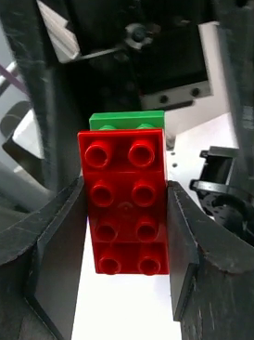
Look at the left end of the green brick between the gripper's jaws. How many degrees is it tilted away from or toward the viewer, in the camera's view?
Away by 7 degrees.
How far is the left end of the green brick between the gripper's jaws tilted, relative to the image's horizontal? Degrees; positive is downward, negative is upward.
4
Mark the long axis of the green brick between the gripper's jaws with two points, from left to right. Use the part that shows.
(89, 123) and (164, 118)
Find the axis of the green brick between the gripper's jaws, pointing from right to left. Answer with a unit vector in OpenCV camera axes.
(-0.99, 0.05, 0.13)
